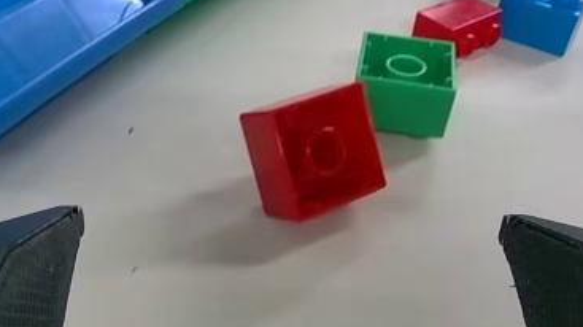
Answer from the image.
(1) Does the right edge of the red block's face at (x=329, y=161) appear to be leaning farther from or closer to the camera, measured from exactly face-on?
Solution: farther
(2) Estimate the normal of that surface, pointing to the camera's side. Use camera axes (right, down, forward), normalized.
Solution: [0.38, 0.12, -0.92]
